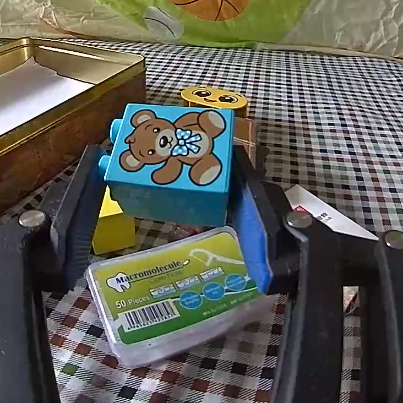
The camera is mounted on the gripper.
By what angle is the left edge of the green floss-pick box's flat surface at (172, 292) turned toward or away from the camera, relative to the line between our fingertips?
1 degree away
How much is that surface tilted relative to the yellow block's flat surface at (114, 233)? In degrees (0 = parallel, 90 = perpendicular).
87 degrees
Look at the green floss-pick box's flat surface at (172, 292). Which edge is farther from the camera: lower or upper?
Upper
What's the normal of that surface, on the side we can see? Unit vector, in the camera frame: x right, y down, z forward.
[0.05, -0.73, -0.68]
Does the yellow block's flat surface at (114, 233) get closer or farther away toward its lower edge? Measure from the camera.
Farther away
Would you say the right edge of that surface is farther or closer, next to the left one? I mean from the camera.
Farther
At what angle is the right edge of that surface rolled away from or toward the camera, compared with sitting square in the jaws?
21 degrees away
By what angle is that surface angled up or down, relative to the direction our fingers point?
2 degrees down
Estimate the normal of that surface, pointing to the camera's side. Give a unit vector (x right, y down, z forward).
[0.46, 0.58, -0.67]
